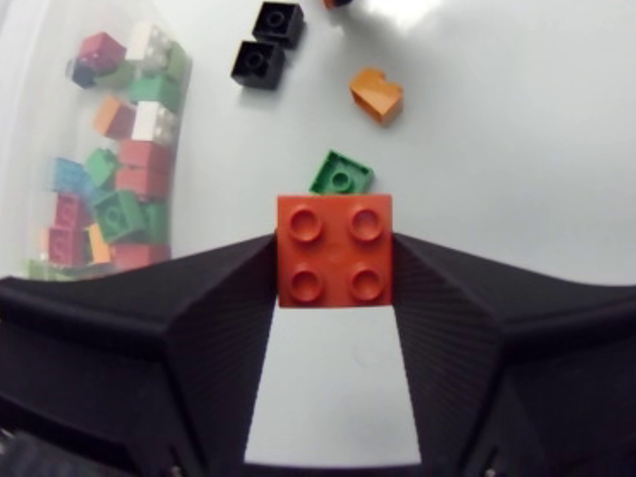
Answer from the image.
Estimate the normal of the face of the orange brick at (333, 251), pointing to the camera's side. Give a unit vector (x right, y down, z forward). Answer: [-0.04, 0.07, -1.00]
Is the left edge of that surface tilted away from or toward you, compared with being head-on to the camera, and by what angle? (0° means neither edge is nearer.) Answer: 0 degrees
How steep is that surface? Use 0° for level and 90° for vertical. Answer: 11 degrees
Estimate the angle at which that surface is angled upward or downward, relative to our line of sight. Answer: down by 6 degrees
